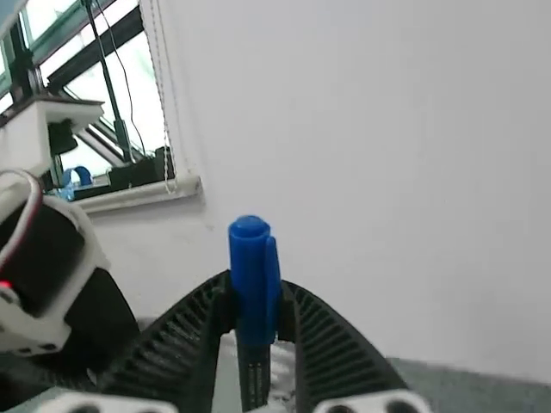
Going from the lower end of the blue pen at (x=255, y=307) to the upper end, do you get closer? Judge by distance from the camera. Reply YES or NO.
YES

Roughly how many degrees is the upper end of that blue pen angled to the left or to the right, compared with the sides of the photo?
0 degrees

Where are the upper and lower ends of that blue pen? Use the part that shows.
(x=254, y=216) and (x=255, y=410)

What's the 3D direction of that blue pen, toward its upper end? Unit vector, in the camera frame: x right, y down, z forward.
[0.01, -0.95, -0.31]

